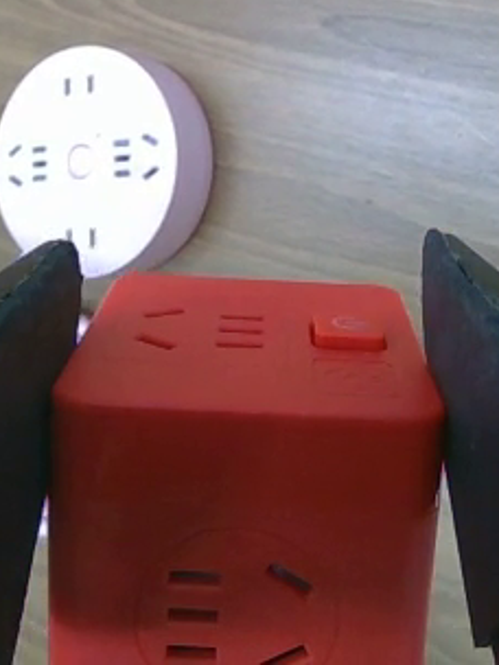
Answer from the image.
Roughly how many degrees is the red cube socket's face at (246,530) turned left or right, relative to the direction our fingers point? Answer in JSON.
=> {"direction": "none", "degrees": 0}
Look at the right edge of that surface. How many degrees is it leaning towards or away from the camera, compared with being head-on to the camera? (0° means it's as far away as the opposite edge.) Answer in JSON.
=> {"direction": "towards", "degrees": 2}
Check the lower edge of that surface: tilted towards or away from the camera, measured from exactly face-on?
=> Away
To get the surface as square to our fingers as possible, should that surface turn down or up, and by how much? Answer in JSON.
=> {"turn": "down", "degrees": 45}
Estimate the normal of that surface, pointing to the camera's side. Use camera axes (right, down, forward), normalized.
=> x=-0.04, y=0.30, z=-0.95
